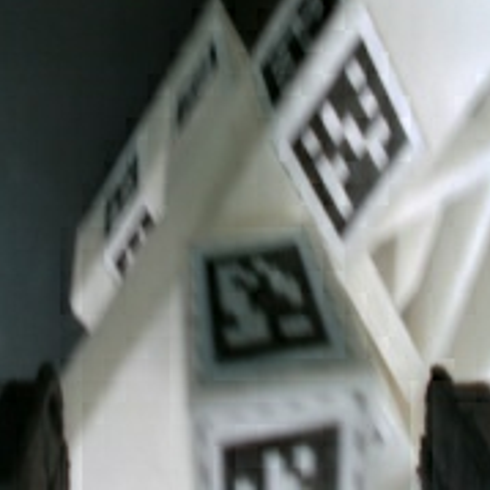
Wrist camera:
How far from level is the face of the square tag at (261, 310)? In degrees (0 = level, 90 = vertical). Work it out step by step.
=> Normal (right, down, forward): (0.00, -0.86, -0.51)
Up: (0.12, 0.50, -0.86)
Result: 90 degrees
